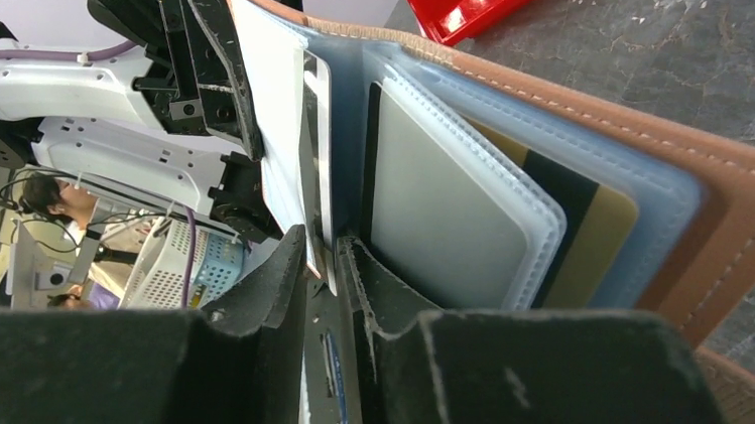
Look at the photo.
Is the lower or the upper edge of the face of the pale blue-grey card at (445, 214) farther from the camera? lower
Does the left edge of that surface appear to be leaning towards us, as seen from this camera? nope
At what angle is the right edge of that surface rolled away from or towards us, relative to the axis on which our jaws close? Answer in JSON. {"direction": "towards", "degrees": 62}
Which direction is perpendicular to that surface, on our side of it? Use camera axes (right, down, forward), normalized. (-0.83, 0.29, -0.48)
